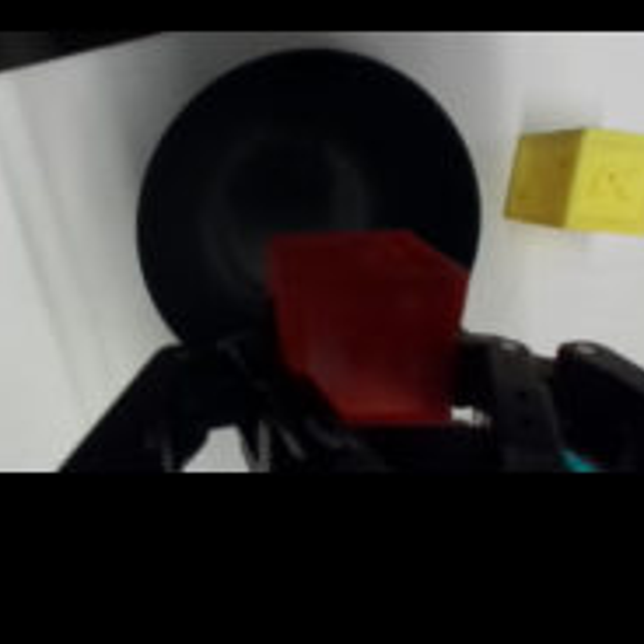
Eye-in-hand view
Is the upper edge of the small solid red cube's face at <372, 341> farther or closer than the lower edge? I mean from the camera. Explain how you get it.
Normal (right, down, forward): (0.20, 0.41, -0.89)
Result: Closer
